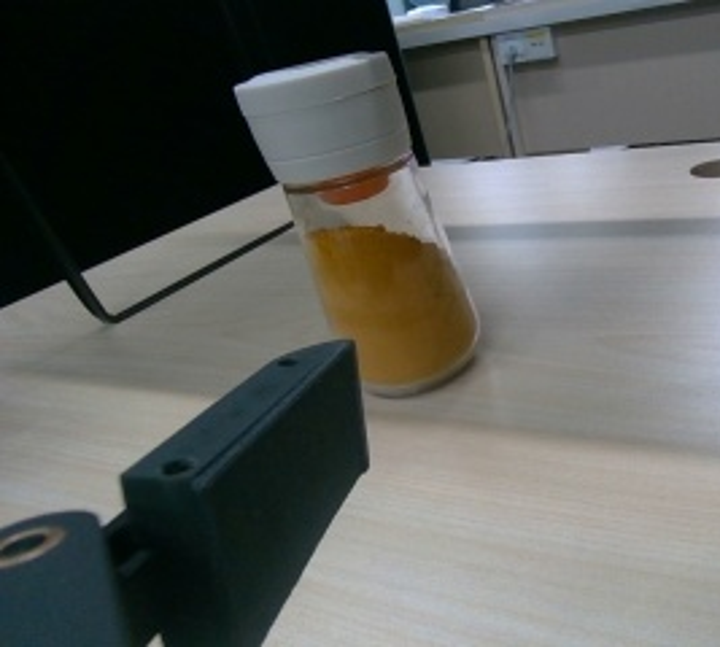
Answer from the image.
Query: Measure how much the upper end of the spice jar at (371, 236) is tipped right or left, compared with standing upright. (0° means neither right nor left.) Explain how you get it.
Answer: Ends: upper (301, 66); lower (432, 386)
Axis, lower to upper (right, down, forward): x=-0.36, y=-0.85, z=-0.39
Up: x=-0.32, y=-0.86, z=-0.40
Result: 3° left.
